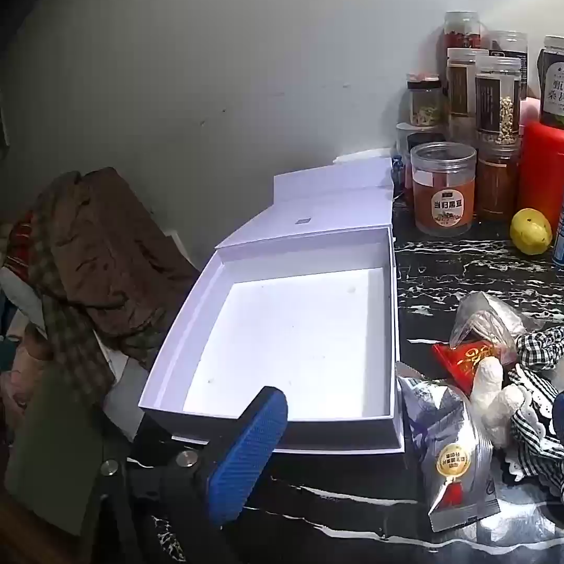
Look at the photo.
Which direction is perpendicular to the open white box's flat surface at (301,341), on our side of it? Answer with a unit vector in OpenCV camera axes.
(-0.32, -0.74, -0.59)
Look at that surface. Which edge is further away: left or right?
The left edge.
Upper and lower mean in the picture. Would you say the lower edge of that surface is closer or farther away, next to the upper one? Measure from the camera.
Closer.
